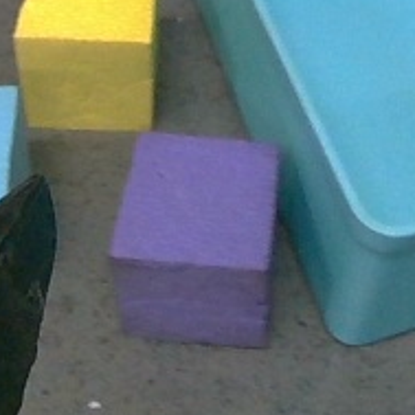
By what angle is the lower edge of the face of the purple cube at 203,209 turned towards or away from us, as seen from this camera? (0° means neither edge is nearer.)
Towards us by 34°.
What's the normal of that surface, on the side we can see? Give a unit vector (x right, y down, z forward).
x=0.00, y=-0.56, z=-0.83
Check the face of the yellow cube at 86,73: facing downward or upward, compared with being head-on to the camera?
Downward.
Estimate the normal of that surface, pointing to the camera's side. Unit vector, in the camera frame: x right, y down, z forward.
x=-0.03, y=0.84, z=-0.55
